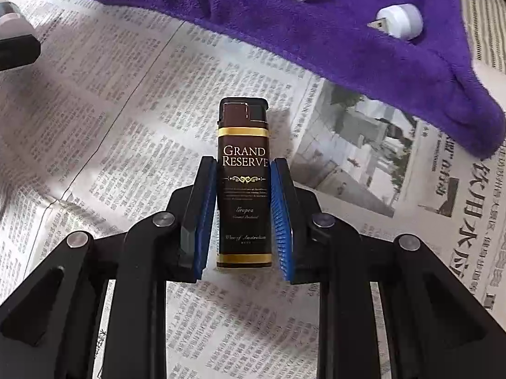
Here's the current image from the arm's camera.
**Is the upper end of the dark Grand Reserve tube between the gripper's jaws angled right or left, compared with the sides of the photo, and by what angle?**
left by 1°

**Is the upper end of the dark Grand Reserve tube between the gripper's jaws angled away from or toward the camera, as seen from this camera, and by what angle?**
away from the camera by 10°

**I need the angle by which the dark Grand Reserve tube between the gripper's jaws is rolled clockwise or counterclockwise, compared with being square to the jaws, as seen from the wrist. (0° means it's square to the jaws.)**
counterclockwise by 2°

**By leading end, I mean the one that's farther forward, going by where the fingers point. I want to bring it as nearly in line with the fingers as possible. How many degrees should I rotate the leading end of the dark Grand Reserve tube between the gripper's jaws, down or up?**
turn it down by 48°

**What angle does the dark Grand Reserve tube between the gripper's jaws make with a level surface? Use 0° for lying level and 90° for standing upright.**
3°

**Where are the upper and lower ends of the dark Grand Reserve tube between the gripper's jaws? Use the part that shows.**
242,97 and 246,267

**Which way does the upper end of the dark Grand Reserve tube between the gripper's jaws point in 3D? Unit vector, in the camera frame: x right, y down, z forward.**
(-0.03, -0.99, 0.13)

